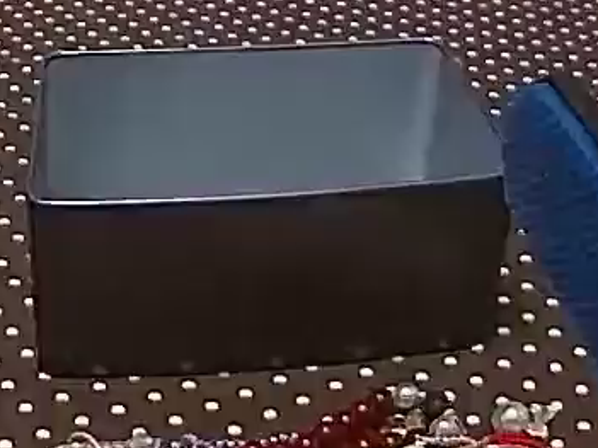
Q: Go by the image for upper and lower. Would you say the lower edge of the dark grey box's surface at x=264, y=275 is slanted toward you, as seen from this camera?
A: no
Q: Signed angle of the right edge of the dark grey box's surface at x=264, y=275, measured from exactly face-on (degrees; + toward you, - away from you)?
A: -11
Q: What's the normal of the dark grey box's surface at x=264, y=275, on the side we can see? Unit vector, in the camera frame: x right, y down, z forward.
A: x=0.18, y=0.59, z=-0.79
